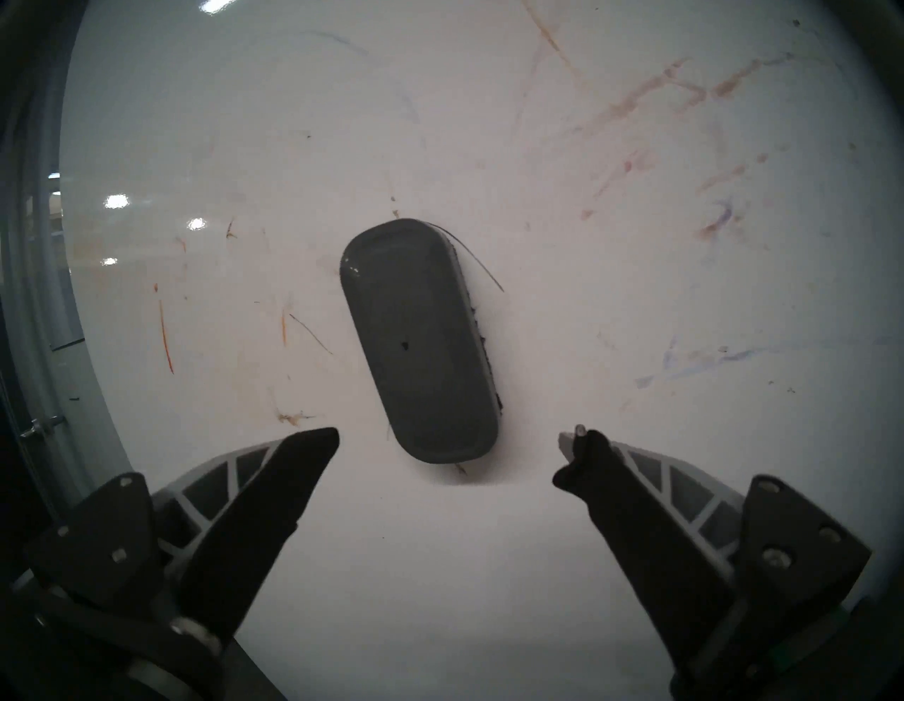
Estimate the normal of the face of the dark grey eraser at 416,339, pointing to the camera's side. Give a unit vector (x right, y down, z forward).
(-0.25, 0.27, -0.93)

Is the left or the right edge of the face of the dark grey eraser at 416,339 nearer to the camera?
Right

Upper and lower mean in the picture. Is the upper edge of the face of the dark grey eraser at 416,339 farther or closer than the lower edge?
Closer

